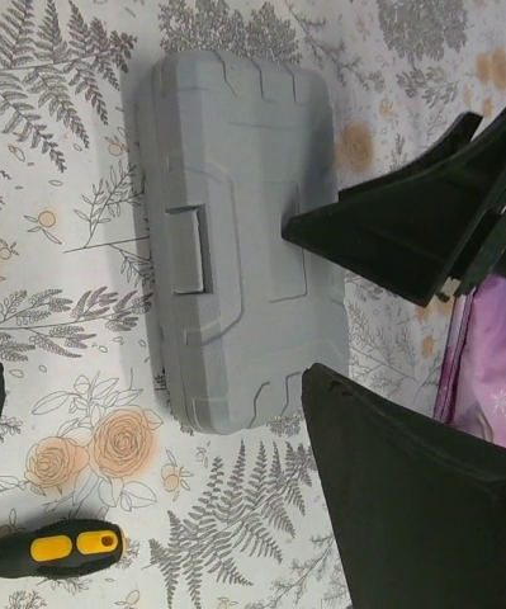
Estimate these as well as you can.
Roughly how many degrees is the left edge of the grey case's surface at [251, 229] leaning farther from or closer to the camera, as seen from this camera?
closer to the camera by 44 deg
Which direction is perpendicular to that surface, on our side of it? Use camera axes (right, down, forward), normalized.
[0.69, 0.02, -0.72]
